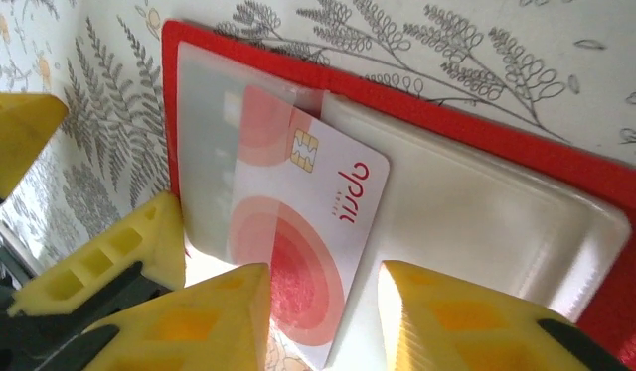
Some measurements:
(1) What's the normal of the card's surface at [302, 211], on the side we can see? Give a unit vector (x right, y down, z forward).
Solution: x=-0.60, y=0.35, z=-0.72
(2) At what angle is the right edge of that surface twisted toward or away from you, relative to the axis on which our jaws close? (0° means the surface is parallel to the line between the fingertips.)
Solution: toward by 37 degrees
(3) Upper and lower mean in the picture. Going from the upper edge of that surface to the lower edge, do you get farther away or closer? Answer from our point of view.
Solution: farther away
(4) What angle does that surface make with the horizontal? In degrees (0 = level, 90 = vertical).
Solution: 1 degree
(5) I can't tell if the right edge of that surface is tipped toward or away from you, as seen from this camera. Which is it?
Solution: toward
